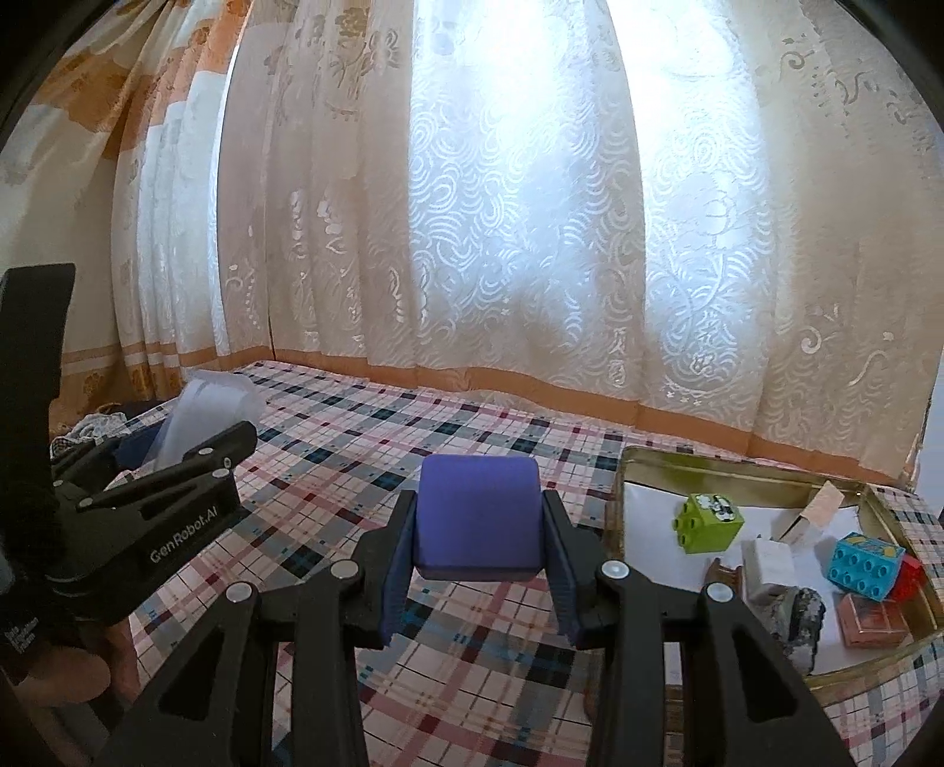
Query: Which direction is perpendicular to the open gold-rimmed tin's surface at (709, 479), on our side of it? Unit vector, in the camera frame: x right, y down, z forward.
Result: [-0.28, 0.15, -0.95]
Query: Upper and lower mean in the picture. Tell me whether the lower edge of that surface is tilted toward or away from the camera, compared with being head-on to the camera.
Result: Away from the camera.
